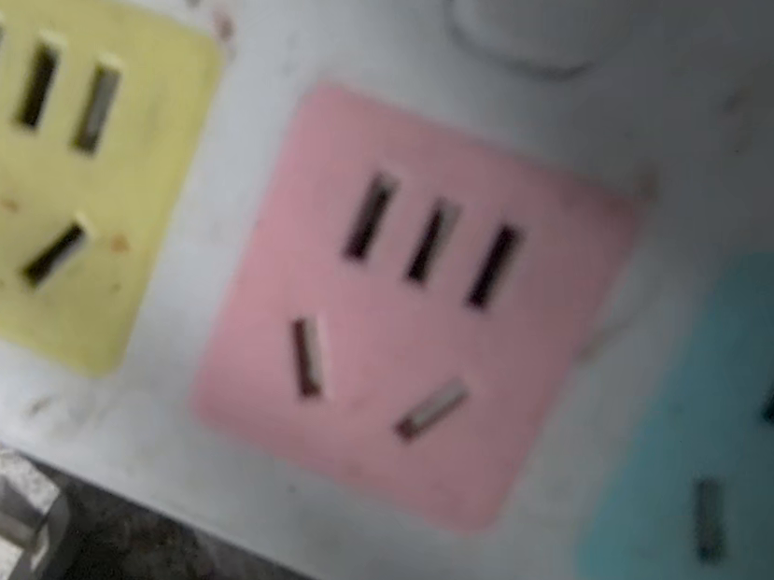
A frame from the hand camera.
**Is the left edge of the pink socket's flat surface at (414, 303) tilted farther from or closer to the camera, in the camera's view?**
Closer

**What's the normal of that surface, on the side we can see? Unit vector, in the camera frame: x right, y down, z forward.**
x=0.26, y=0.06, z=-0.96

